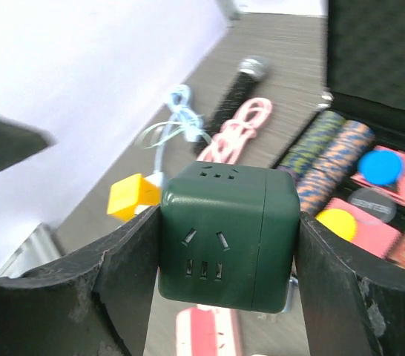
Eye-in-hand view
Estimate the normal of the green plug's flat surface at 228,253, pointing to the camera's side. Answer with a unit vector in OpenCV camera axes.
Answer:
x=-0.20, y=0.15, z=-0.97
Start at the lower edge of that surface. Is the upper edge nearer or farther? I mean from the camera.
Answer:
Nearer.
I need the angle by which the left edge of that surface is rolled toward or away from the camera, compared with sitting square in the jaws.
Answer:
Away by 6°.
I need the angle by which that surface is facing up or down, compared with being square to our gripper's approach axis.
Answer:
Up by 42°.
